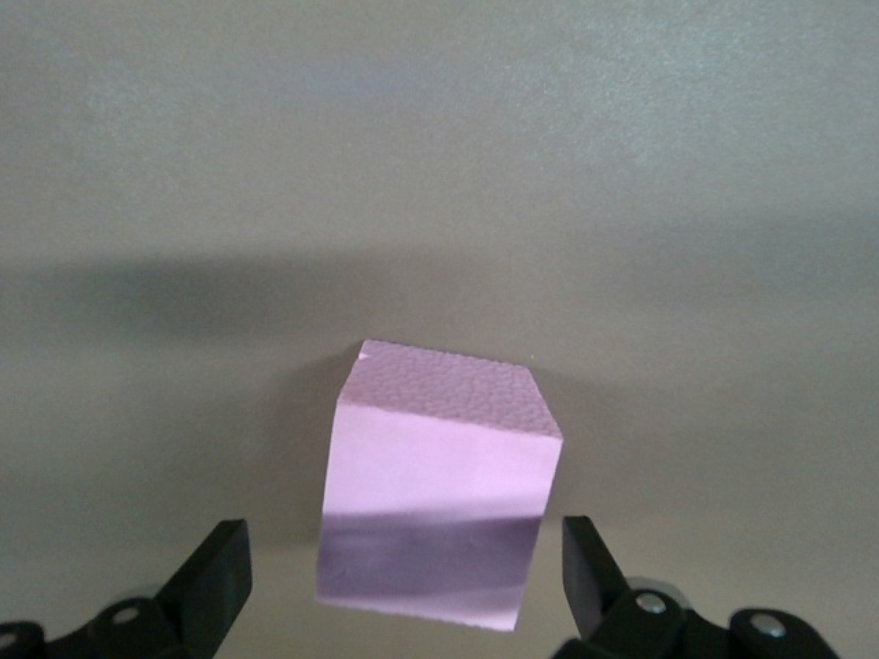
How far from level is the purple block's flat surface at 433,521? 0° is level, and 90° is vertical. 1°
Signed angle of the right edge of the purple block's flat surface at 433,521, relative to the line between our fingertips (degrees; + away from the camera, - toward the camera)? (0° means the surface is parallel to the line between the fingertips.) 1
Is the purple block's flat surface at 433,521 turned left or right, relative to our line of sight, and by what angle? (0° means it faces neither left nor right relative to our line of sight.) right by 1°
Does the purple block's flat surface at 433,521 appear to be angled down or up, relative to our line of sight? down
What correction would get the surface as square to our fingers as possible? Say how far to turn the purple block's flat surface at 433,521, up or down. turn it up by 8°
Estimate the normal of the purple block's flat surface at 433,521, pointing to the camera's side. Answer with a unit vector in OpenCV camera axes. x=0.03, y=0.26, z=-0.97
